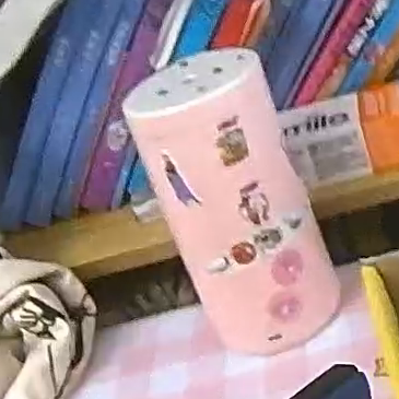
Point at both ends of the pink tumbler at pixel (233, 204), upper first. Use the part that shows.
(184, 58) and (289, 348)
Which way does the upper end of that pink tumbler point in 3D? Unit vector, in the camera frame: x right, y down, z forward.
(-0.33, -0.86, -0.39)
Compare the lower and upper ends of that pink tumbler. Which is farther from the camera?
The lower end
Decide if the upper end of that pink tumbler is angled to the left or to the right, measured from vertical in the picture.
To the left
